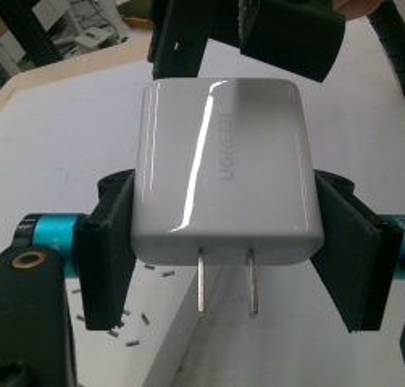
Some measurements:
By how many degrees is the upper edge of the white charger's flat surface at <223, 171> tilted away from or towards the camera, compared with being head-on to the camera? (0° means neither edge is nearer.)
30 degrees away

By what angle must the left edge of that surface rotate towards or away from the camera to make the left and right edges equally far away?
Turn it 4 degrees away from the camera

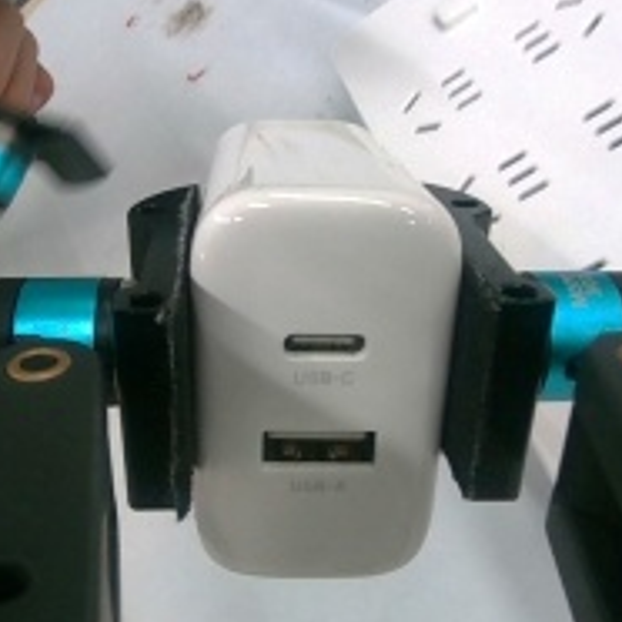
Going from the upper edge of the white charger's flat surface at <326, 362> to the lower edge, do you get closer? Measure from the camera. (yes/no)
No

